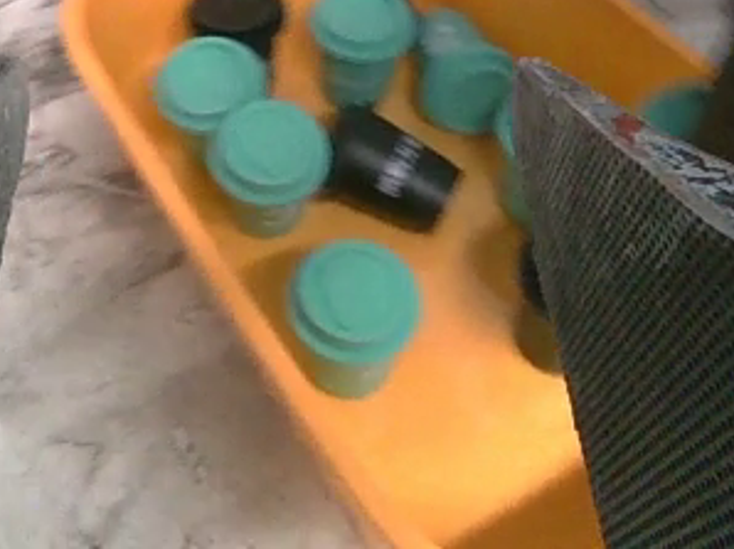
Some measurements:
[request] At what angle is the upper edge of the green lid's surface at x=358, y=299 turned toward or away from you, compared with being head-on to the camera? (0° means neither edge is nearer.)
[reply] away from me by 29 degrees
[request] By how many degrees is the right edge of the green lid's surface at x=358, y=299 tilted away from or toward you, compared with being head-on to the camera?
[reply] away from me by 6 degrees
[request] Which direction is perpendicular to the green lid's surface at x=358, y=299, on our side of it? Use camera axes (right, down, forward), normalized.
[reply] x=0.10, y=-0.50, z=-0.86
